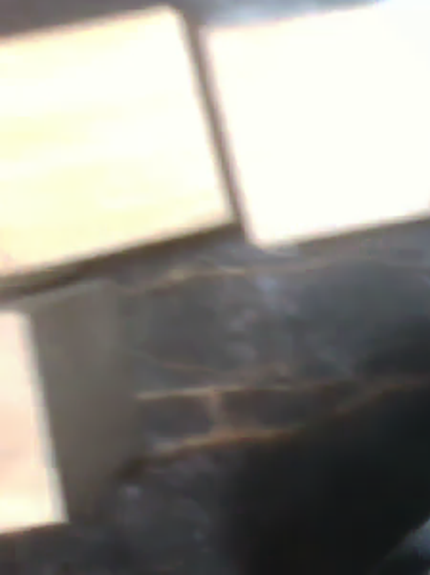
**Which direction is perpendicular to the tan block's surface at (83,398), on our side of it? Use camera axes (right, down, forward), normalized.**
[0.96, -0.12, -0.25]

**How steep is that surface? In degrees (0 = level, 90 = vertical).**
89°

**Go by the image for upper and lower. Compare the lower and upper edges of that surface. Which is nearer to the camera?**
lower

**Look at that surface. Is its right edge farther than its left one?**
yep

